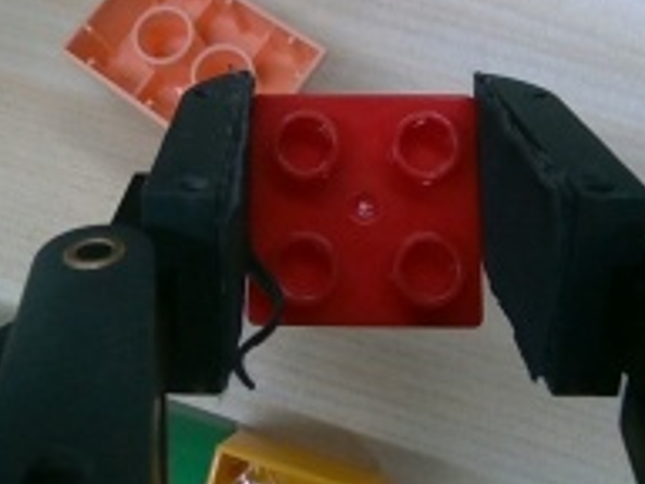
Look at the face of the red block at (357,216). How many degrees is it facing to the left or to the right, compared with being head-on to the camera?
Right by 3°.
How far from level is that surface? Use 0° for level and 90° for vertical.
8°.
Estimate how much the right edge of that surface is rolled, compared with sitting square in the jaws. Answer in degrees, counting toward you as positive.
2
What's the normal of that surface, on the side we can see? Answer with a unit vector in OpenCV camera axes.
(0.00, 0.01, -1.00)
